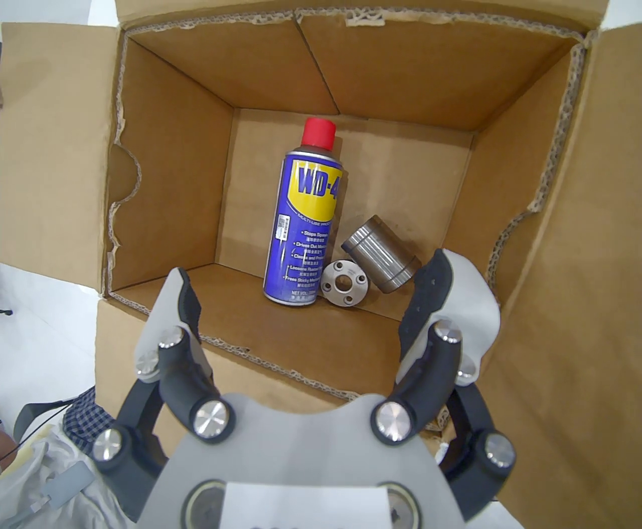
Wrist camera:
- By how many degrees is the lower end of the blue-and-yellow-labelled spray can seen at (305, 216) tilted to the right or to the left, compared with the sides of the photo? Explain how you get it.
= Ends: lower (290, 306); upper (320, 118)
Result: Left by 9°.
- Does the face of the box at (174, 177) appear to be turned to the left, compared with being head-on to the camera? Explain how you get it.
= Normal (right, down, forward): x=0.94, y=0.26, z=-0.22
Result: No.
